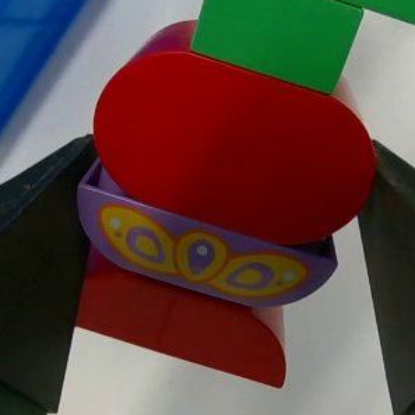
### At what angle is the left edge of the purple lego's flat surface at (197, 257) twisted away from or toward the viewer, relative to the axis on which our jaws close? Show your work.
Normal (right, down, forward): (-0.13, 0.60, -0.79)
Line between the fingertips: (1.00, 0.00, -0.08)
Result: 4 degrees away.

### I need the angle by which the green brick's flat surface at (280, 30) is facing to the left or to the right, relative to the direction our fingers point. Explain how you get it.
Normal (right, down, forward): (-0.13, 0.54, -0.83)
Fingers: (0.03, -0.89, 0.45)
Result: 4 degrees left.

